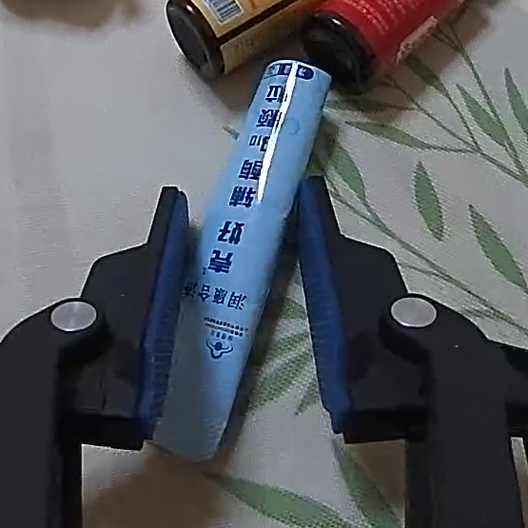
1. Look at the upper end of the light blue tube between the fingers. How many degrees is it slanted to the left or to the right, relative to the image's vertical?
16 degrees right.
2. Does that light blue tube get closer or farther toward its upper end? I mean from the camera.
Farther.
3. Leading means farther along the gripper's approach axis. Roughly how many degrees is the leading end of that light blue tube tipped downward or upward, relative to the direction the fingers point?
40 degrees up.
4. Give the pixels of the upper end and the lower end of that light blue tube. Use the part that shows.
295,59 and 179,457
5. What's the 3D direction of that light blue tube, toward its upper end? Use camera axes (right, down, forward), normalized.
[0.25, -0.94, 0.25]
